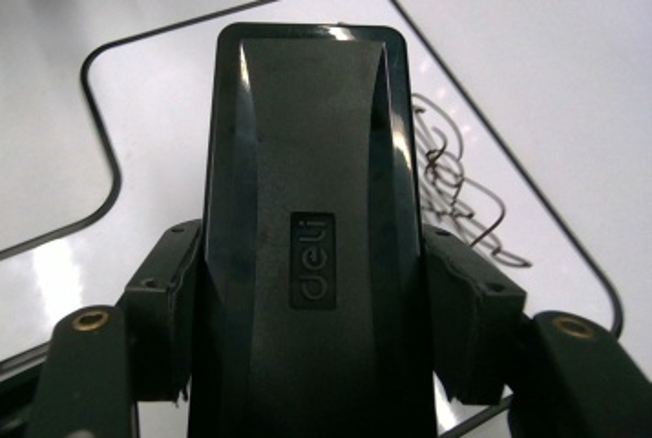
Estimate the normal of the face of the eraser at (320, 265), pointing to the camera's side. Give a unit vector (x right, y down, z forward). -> [0.13, -0.18, -0.98]
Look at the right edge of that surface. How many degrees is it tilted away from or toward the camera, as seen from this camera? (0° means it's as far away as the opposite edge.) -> Away by 7°
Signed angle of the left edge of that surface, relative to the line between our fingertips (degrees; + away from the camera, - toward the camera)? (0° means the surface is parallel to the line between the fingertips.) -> 1
